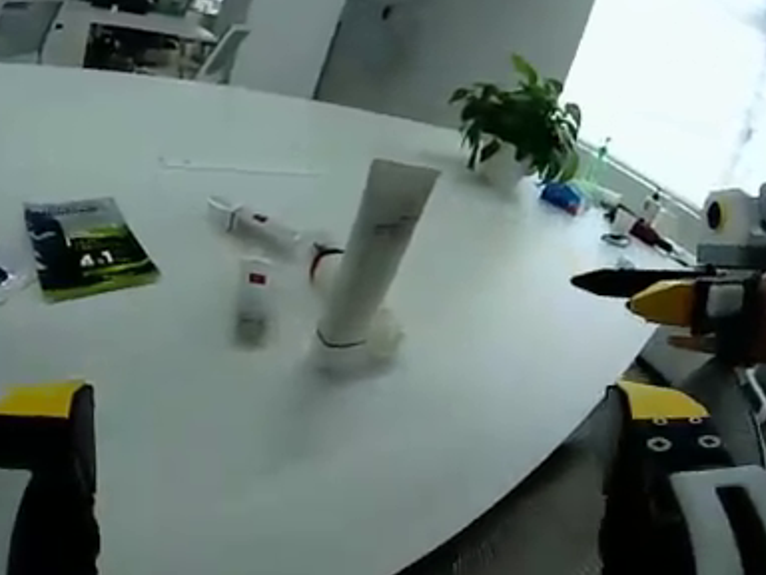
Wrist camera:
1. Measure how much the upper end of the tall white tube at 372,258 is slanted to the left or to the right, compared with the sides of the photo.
22 deg to the right
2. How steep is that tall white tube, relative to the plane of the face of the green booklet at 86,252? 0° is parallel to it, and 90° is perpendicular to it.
88 deg
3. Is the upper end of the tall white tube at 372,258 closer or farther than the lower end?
Closer
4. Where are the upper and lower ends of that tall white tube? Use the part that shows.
411,160 and 331,355
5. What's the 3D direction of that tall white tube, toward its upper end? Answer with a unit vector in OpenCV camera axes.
x=0.35, y=-0.80, z=-0.49
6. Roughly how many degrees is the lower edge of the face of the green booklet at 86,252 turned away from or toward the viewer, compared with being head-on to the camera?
54 deg toward the viewer
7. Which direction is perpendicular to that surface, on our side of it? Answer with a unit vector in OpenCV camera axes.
x=0.36, y=-0.77, z=-0.52
